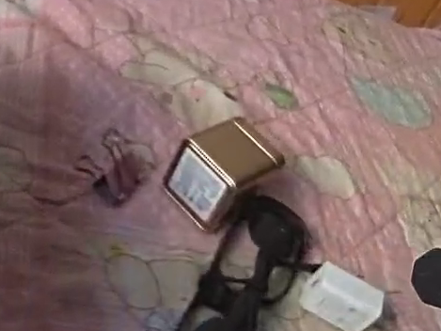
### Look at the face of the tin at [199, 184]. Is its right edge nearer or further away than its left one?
Nearer.

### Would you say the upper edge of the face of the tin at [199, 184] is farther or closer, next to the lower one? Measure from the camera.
Closer.

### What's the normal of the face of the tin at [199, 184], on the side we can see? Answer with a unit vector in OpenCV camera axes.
(-0.62, 0.31, -0.72)

